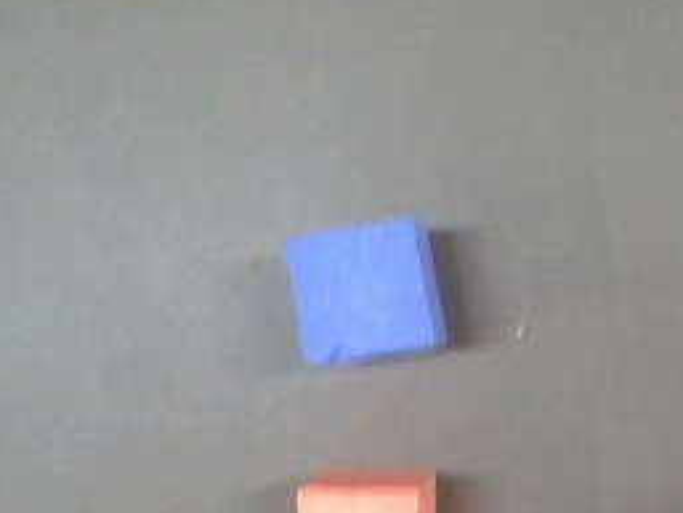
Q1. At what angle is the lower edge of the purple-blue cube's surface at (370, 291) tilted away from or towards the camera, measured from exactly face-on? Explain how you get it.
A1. Normal (right, down, forward): (-0.19, 0.00, -0.98)
Result: 2 degrees away

